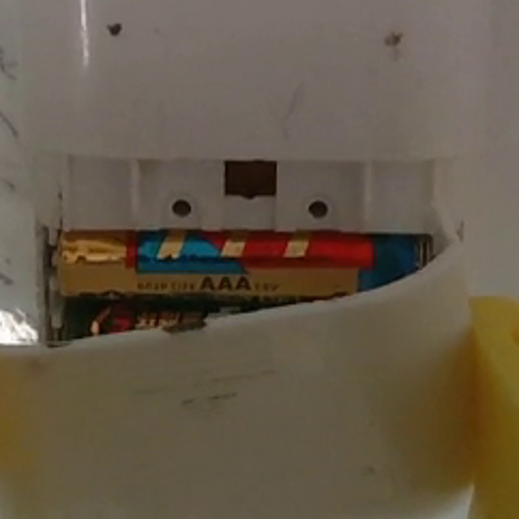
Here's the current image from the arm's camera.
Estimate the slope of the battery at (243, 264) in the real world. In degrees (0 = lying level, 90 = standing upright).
0 degrees
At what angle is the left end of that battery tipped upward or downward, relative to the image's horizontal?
down by 1 degree
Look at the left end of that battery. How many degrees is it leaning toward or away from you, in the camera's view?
toward by 2 degrees
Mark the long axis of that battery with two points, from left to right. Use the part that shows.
(54, 266) and (433, 261)
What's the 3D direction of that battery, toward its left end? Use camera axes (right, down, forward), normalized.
x=-1.00, y=0.02, z=-0.06
